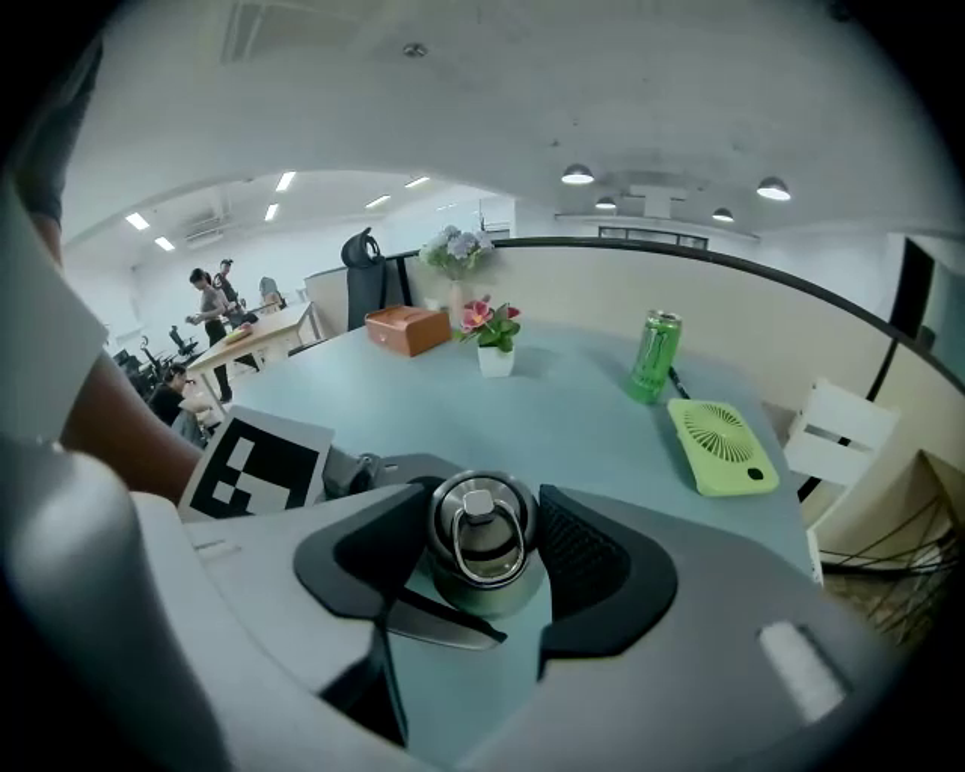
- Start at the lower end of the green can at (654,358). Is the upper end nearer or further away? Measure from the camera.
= Nearer.
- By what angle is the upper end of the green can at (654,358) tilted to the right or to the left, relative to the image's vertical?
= 17 deg to the right.
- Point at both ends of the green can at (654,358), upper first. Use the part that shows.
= (667,312) and (640,402)
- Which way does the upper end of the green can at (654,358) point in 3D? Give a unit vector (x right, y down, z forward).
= x=-0.06, y=-0.84, z=-0.55
